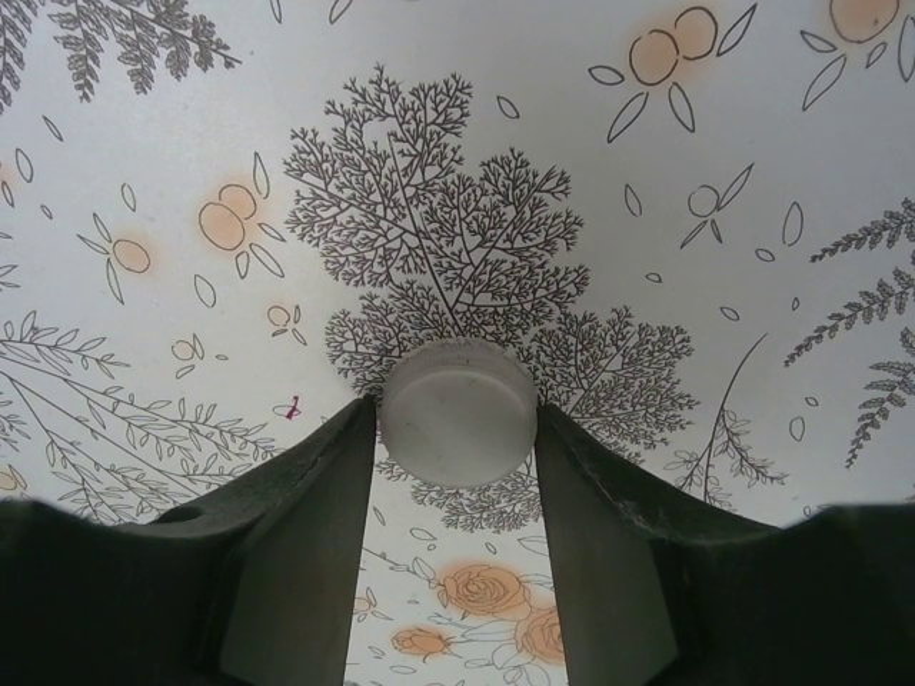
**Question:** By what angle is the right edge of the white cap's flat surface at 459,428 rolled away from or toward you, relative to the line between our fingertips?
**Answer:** 3 degrees toward

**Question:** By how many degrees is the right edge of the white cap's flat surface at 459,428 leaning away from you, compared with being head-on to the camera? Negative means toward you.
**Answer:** -3

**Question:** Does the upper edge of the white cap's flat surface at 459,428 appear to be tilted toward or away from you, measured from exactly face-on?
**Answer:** toward

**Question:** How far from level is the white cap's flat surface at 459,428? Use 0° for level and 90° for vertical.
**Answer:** 9 degrees

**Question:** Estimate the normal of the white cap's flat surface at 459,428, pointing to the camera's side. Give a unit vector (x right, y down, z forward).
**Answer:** [-0.06, 0.38, -0.92]

